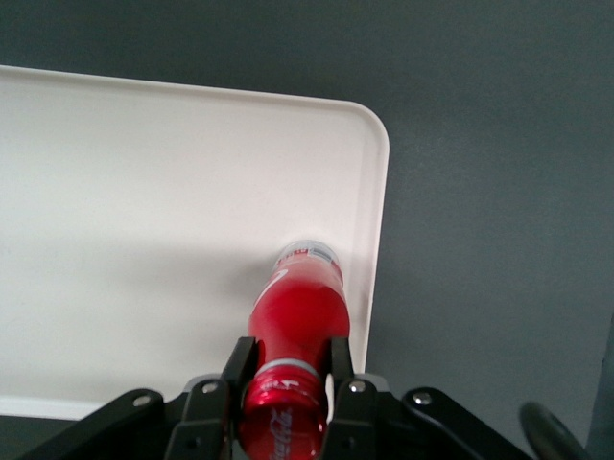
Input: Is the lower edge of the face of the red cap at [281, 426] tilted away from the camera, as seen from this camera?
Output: Yes.
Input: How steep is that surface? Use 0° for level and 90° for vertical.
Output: 11 degrees.
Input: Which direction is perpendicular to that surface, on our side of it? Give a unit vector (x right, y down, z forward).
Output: (-0.03, 0.26, -0.97)
